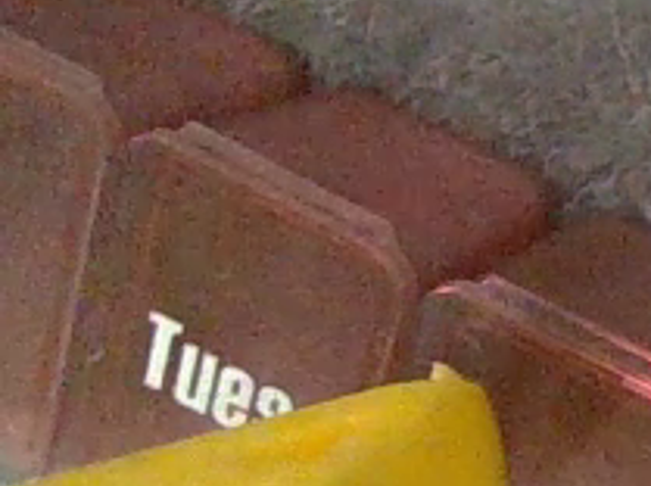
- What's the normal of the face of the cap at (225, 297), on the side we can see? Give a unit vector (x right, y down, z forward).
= [-0.65, 0.30, -0.70]
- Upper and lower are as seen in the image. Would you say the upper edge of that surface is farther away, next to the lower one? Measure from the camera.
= no
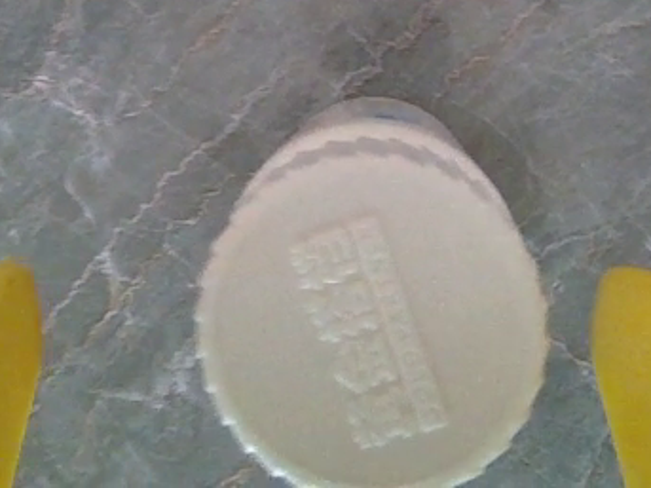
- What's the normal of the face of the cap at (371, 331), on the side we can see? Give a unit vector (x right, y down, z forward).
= [-0.09, 0.19, -0.98]
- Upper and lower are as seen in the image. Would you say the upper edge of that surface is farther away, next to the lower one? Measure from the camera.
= no
